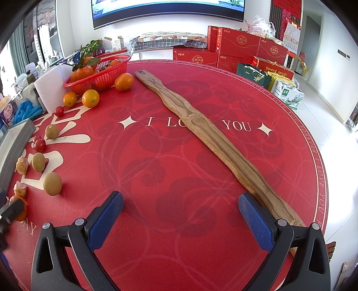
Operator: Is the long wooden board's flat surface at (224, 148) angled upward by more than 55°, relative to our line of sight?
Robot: No
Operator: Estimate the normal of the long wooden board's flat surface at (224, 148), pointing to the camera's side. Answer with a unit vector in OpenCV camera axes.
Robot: [0.00, -0.64, -0.77]
